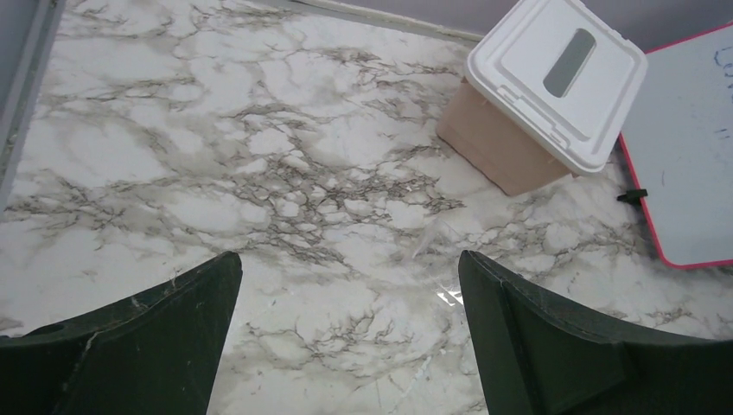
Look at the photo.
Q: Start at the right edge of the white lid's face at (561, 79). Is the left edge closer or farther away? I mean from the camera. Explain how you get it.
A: Normal (right, down, forward): x=0.28, y=-0.35, z=-0.89
Result: closer
